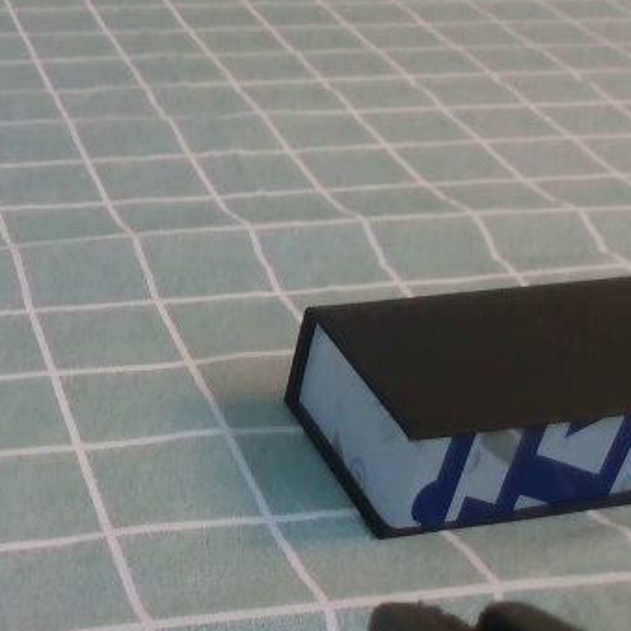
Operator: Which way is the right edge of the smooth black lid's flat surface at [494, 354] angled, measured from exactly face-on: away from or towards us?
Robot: away
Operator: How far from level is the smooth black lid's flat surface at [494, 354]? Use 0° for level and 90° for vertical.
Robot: 1°
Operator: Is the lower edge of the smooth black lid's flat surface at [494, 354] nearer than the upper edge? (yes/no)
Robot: yes
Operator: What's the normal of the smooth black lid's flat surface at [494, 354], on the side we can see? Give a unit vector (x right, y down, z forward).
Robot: (0.17, -0.84, -0.52)
